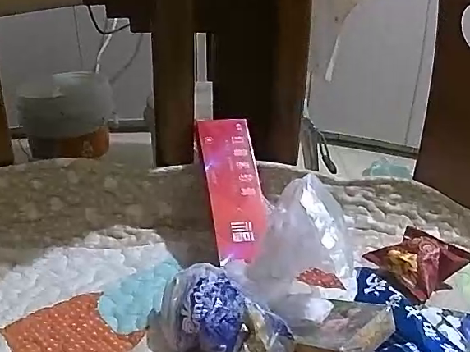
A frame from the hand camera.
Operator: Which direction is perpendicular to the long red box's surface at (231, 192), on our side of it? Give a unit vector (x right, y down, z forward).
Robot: [0.10, -0.51, -0.85]
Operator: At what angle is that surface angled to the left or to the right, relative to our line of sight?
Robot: 6 degrees right
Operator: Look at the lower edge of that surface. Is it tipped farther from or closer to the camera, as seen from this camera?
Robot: closer
